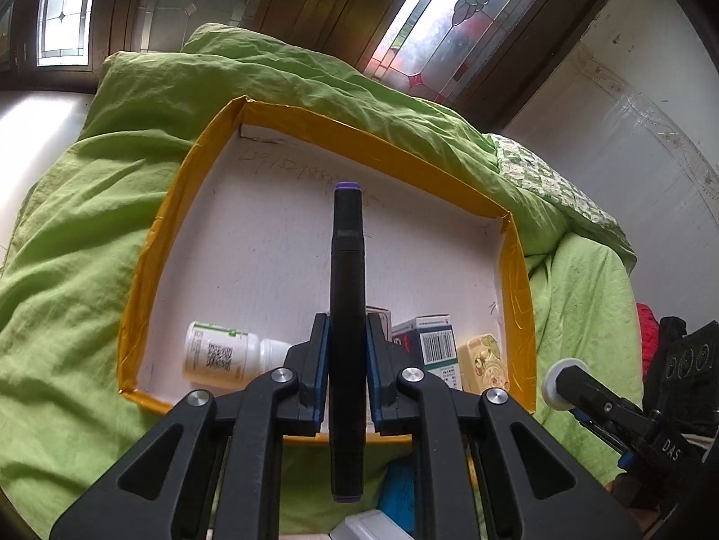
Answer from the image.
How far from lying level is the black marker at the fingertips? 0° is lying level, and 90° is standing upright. 10°
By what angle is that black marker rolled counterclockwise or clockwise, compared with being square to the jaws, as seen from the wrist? counterclockwise by 1°
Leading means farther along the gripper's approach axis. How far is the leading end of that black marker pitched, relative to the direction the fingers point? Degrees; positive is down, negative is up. -56
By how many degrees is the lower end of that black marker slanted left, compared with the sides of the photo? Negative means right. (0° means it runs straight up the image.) 0
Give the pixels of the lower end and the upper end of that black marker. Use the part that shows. (349,502) and (346,182)
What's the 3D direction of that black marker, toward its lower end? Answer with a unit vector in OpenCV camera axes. [0.02, 0.97, -0.25]
